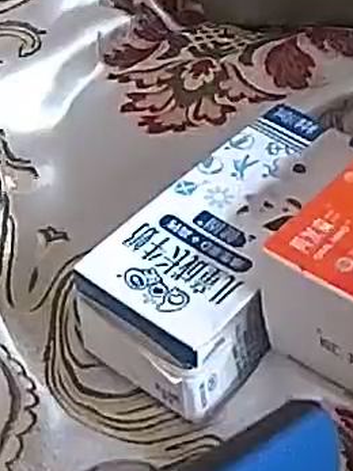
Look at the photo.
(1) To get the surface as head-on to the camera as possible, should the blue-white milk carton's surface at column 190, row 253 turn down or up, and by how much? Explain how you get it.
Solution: Normal (right, down, forward): [-0.03, -0.72, -0.70]
Result: turn it 45 degrees down
